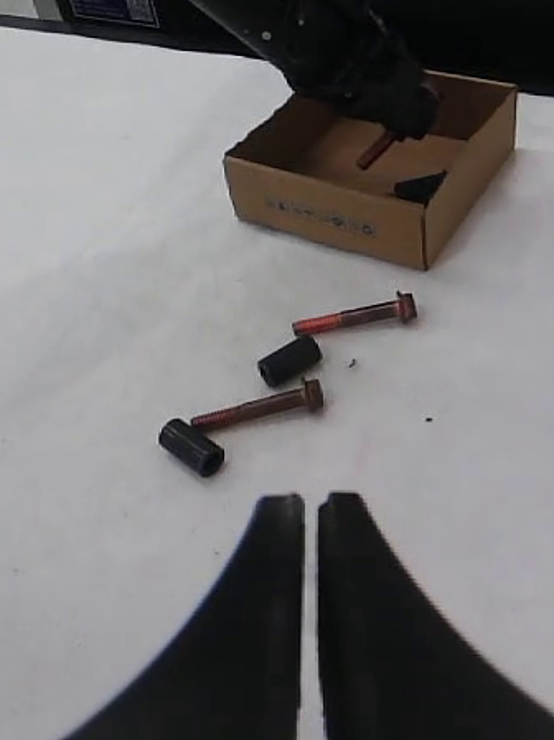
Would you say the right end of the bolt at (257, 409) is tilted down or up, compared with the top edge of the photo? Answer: up
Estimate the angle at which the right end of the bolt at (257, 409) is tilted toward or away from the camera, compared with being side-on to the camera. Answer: 6 degrees toward the camera
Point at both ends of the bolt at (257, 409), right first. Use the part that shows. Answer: (322, 392) and (191, 426)
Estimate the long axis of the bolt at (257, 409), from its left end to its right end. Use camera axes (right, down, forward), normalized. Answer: x=0.97, y=-0.25, z=-0.06
